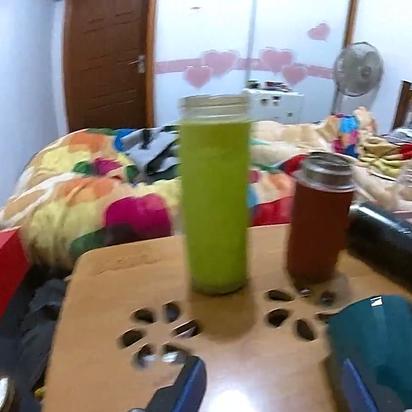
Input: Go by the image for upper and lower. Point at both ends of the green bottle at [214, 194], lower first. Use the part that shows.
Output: [219, 294] and [215, 95]
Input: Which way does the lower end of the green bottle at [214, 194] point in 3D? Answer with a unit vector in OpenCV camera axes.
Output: [0.05, 0.90, 0.42]
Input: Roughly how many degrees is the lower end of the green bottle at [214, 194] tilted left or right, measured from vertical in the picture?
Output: Right by 1°
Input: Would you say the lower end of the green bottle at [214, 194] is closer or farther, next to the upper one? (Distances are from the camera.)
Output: Farther
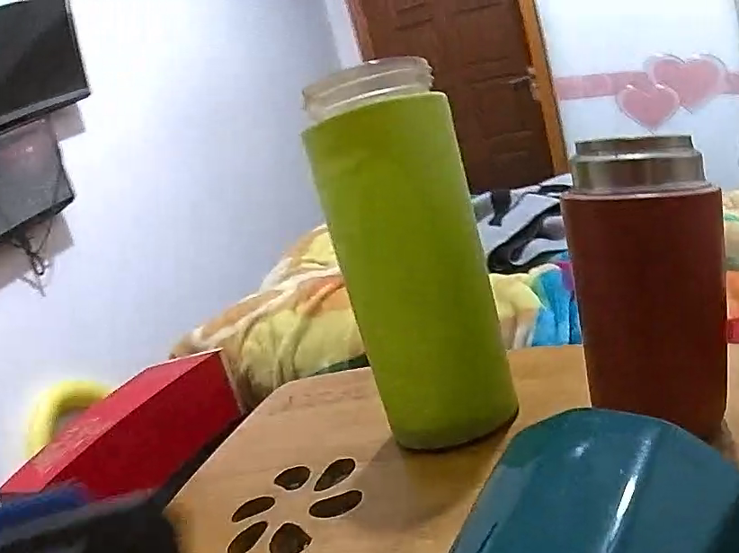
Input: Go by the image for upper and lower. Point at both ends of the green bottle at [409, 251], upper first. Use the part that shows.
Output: [355, 65] and [467, 444]
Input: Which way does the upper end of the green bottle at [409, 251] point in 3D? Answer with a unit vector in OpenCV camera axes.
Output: [-0.32, -0.93, -0.16]
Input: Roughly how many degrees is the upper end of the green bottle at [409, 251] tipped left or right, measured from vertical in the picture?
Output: Left by 17°
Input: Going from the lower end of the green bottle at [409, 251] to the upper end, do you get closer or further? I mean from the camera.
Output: Closer
